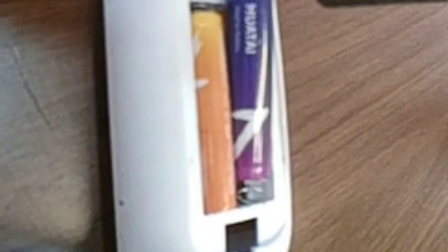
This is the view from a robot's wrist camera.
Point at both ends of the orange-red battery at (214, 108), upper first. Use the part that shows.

(205, 4) and (220, 212)

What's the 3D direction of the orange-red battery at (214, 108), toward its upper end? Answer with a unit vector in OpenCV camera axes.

x=-0.07, y=-1.00, z=-0.01

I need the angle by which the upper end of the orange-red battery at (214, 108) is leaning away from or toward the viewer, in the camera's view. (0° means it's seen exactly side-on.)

2° away

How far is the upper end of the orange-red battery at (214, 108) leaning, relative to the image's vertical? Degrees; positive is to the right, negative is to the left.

-4

